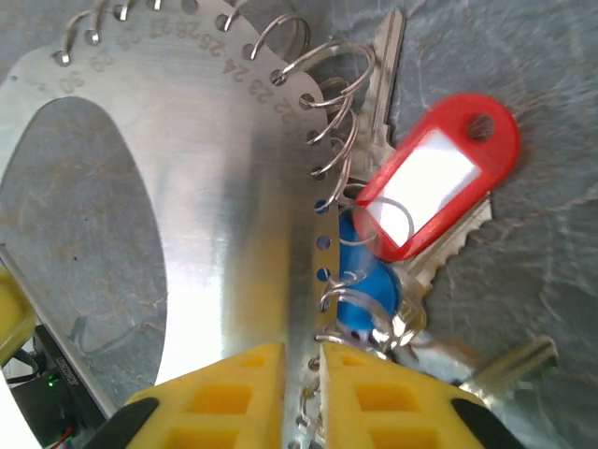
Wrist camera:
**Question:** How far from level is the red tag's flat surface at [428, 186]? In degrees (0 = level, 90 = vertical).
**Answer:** 1°

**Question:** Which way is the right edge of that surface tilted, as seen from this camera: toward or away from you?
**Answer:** toward

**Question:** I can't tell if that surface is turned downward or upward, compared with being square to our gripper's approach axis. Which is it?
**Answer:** up

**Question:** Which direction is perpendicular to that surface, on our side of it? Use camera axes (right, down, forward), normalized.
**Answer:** [-0.67, 0.16, -0.72]

